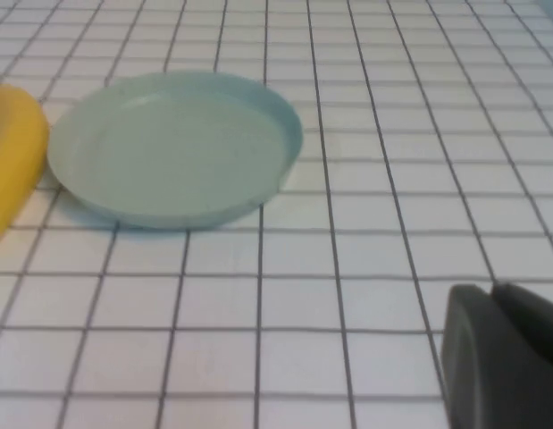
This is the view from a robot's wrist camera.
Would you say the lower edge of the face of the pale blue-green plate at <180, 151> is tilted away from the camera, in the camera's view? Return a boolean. False
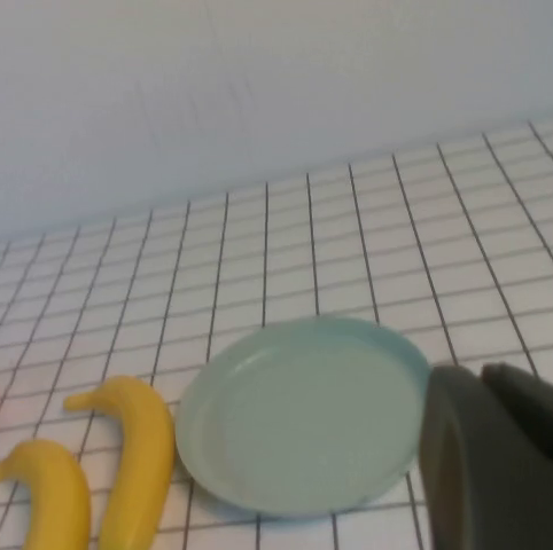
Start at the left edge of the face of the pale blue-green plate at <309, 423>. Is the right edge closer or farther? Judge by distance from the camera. Closer.
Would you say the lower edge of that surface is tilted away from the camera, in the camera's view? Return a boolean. False
